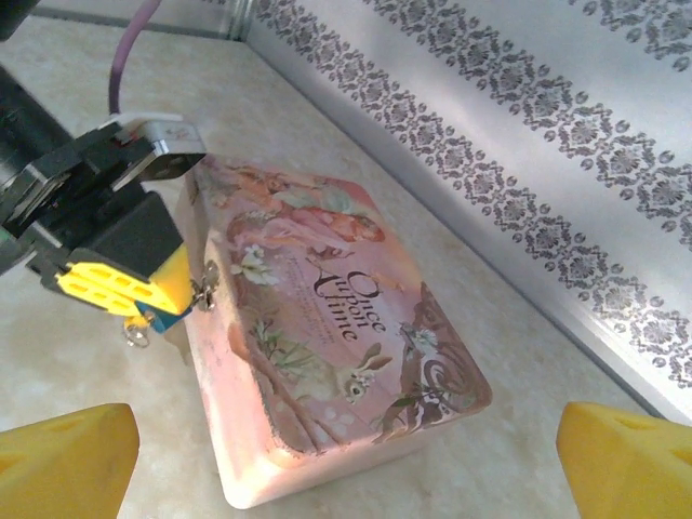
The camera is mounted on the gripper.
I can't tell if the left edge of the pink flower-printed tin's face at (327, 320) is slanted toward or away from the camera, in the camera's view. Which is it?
Toward the camera.

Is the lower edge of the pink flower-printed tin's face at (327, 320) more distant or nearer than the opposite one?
Nearer.

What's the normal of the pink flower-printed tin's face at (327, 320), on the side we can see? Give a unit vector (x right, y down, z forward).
[0.46, -0.65, -0.61]

